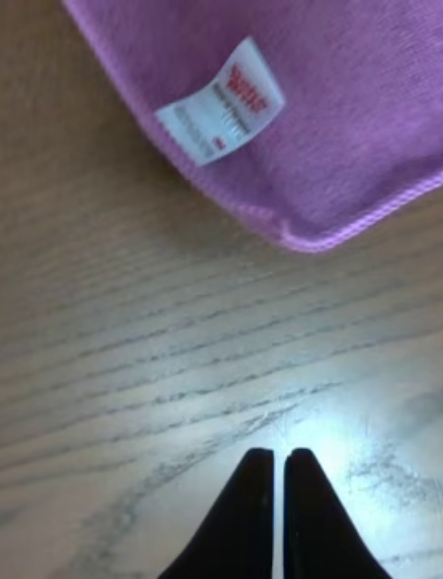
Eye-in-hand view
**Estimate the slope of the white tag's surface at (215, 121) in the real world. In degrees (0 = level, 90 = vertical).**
11 deg.

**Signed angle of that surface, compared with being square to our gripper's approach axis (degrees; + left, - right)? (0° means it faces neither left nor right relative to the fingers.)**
-9

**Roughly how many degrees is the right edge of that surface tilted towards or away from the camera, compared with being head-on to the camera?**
2 deg away.

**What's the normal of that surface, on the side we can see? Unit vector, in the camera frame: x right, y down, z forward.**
x=0.05, y=0.07, z=-1.00

